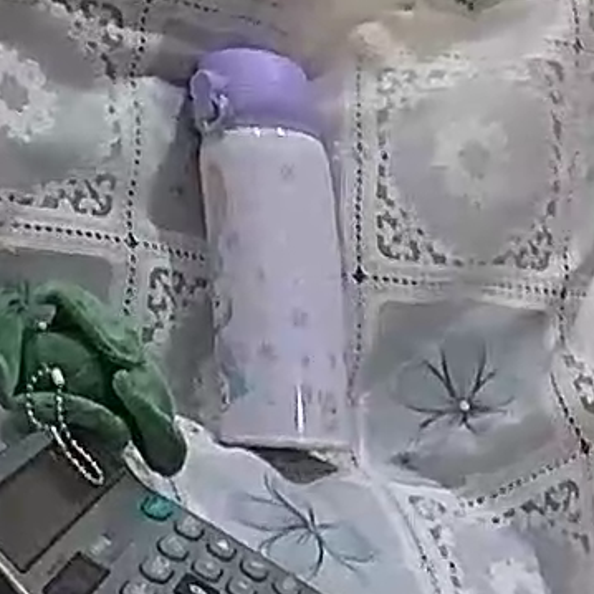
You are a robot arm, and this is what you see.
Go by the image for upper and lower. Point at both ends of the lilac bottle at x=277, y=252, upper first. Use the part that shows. x=246, y=48 and x=293, y=459
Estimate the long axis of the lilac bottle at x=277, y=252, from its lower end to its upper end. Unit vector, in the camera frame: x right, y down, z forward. [-0.04, -0.99, 0.14]
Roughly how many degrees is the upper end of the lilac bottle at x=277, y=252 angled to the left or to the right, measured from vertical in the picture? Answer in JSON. {"direction": "left", "degrees": 6}
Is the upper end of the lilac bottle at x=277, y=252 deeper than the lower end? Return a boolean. true
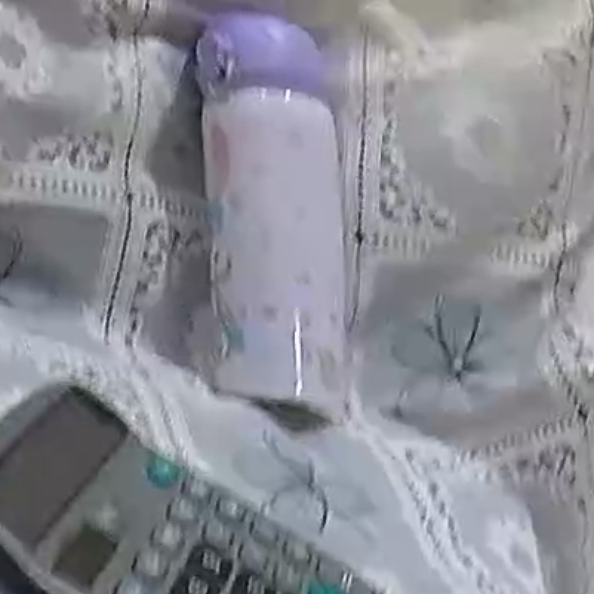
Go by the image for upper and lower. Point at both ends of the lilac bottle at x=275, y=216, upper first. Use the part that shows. x=256, y=13 and x=280, y=423
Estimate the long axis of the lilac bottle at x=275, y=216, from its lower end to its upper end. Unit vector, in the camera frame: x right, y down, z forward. [0.03, -1.00, 0.10]
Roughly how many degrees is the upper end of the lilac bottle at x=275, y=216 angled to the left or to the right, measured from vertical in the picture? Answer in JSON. {"direction": "left", "degrees": 3}
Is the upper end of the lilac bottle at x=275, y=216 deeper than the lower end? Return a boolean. true
